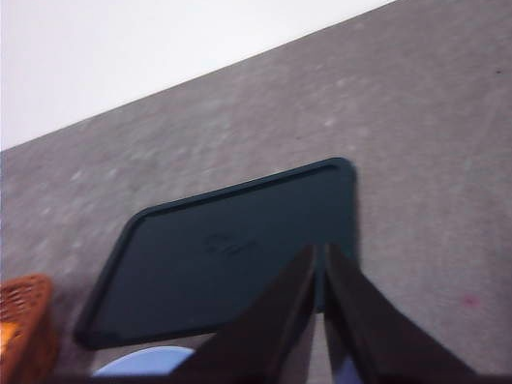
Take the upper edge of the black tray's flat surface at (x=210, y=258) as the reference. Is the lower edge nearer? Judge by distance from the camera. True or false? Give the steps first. Normal (right, down, forward): (-0.45, -0.68, -0.58)
Result: true
